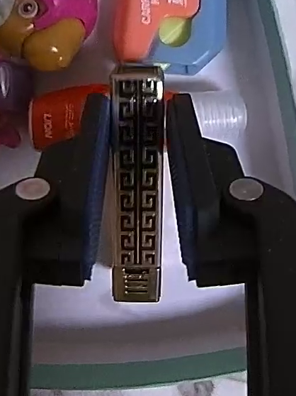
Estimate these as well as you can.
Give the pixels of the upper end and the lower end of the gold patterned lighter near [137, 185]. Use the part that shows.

[139, 66] and [135, 302]

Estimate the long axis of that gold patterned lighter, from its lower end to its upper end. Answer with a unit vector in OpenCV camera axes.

x=0.02, y=-0.91, z=-0.42

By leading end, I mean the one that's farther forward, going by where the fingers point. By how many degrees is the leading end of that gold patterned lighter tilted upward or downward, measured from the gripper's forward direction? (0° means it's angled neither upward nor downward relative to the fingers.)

73 degrees up

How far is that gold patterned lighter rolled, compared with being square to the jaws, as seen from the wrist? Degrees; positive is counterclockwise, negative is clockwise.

-1

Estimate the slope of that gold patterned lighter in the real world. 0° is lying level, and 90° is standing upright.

20 degrees

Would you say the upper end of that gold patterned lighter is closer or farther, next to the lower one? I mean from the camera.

closer

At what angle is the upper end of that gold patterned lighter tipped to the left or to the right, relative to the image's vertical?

1 degree right

